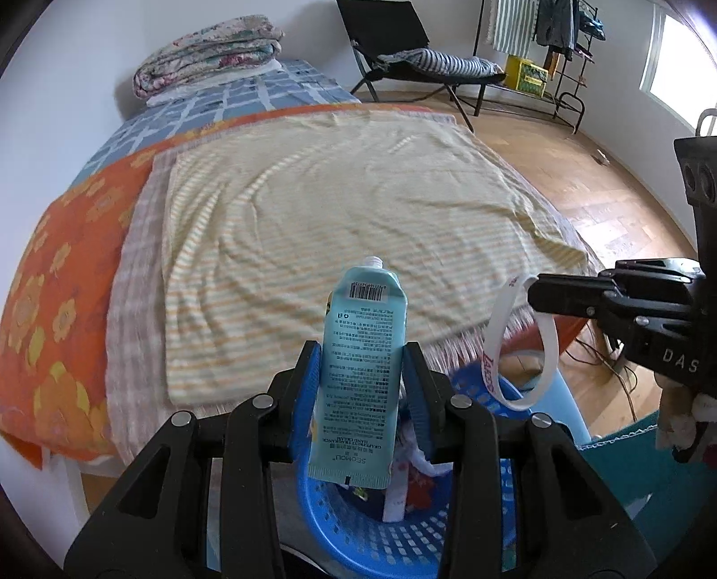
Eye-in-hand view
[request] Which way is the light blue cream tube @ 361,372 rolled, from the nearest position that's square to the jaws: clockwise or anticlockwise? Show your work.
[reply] Ends: upper 374,257; lower 345,485
Axis, lower to upper (right, down, forward): [0.13, -0.93, 0.34]
Fingers: [-0.01, -0.30, 0.95]
Result: clockwise
